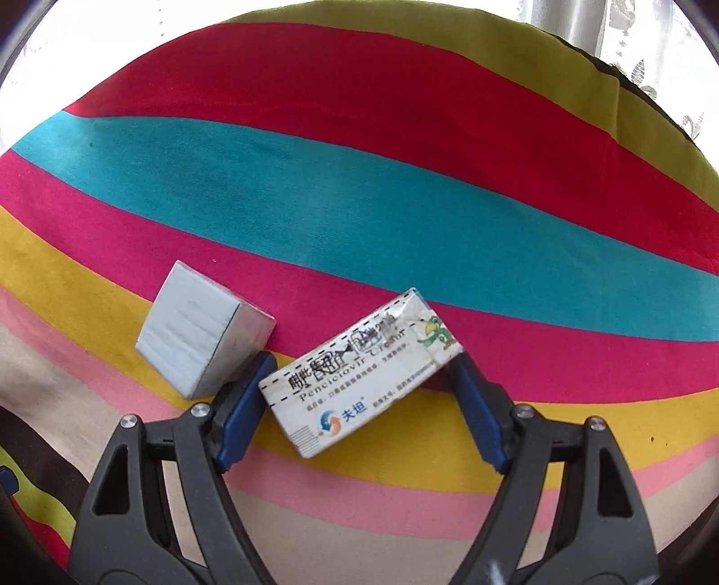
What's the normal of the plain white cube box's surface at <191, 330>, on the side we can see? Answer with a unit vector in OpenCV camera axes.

x=0.01, y=-0.19, z=-0.98

